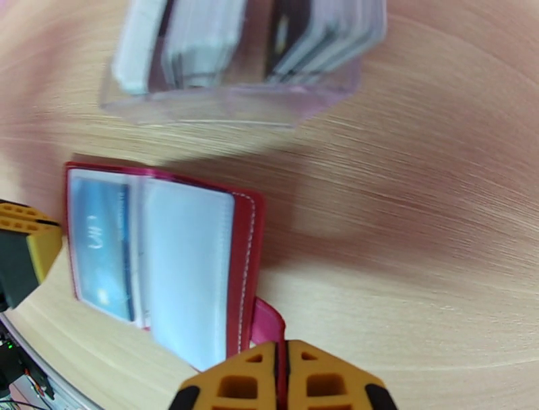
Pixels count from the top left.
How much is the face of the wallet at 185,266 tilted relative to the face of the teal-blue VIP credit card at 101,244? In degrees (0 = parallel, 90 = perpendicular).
15°.
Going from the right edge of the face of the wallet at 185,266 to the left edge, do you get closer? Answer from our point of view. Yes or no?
No.
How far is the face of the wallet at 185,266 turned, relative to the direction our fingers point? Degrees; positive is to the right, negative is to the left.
-27
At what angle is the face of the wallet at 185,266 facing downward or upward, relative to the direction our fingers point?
22° upward.
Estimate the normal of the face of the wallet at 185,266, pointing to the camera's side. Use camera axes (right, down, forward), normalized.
x=-0.46, y=0.06, z=-0.89
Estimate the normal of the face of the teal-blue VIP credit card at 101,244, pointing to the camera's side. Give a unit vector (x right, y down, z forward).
x=-0.21, y=0.12, z=-0.97
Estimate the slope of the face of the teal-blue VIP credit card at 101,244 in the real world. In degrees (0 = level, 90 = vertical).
1°.
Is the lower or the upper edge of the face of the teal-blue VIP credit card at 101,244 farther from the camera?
The lower edge.
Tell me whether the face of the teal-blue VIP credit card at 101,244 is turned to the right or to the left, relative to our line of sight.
To the left.
